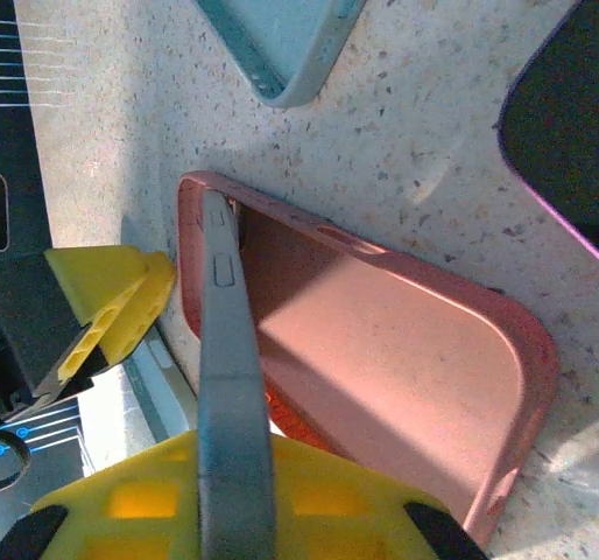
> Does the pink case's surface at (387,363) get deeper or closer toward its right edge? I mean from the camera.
Closer.
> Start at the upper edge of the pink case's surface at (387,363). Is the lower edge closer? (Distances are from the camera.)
No.
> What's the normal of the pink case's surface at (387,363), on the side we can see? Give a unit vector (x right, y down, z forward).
[-0.78, 0.19, -0.60]
